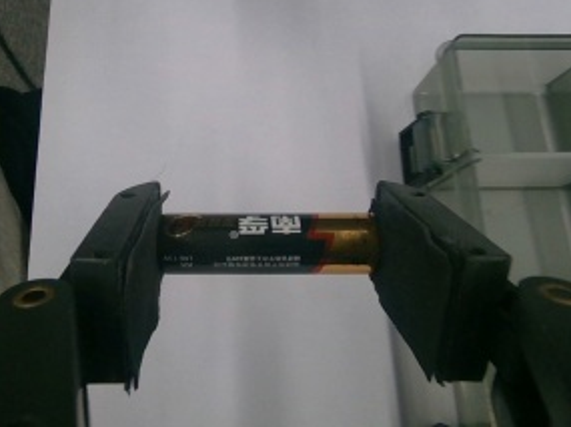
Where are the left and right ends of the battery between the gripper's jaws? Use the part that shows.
[159, 245] and [377, 245]
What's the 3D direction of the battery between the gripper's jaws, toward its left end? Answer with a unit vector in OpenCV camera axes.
[-0.99, 0.00, -0.16]
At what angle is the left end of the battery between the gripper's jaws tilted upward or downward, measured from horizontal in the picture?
0°
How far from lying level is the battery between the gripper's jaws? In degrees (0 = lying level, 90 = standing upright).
1°
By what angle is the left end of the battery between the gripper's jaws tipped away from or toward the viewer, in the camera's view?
toward the viewer by 7°
